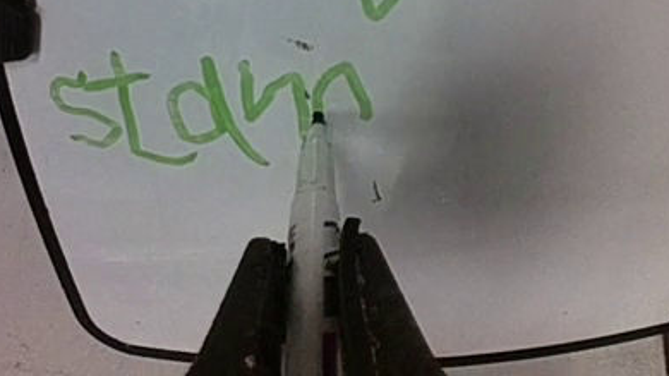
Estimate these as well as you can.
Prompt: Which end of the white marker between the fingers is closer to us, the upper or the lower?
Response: The lower end

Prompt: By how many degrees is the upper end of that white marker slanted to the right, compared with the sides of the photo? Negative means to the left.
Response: 2

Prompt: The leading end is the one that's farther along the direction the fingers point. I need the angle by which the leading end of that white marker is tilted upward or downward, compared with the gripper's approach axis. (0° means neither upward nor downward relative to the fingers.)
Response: Downward by 18°

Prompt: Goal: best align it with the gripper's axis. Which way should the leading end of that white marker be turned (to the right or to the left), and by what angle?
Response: Turn it to the left by 2°

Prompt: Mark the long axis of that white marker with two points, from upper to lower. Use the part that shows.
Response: (317, 112) and (309, 375)

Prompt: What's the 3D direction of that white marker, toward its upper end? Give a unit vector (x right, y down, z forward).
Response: (-0.02, -0.50, 0.87)

